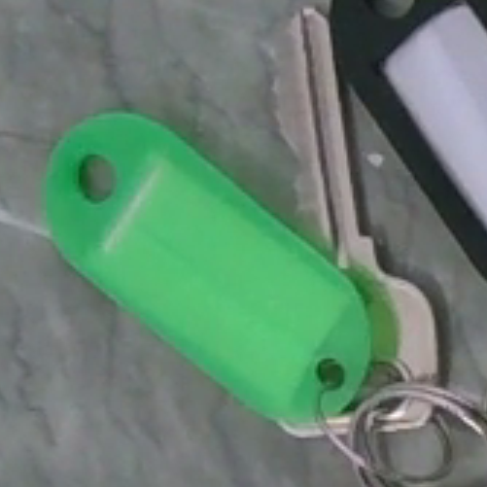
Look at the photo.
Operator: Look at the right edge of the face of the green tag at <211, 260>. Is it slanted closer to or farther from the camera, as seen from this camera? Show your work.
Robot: Normal (right, down, forward): (-0.43, 0.04, -0.90)
Result: closer to the camera
